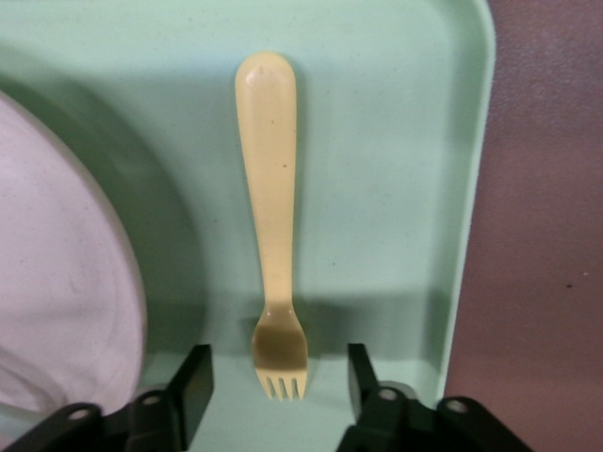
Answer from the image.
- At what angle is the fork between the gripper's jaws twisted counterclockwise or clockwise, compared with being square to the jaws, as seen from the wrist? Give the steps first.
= Ends: lower 282,400; upper 264,52
Axis, upper to lower (right, down, forward): (0.02, 0.93, 0.36)
Fingers: (0.00, -0.11, 0.99)
Result: 0 deg
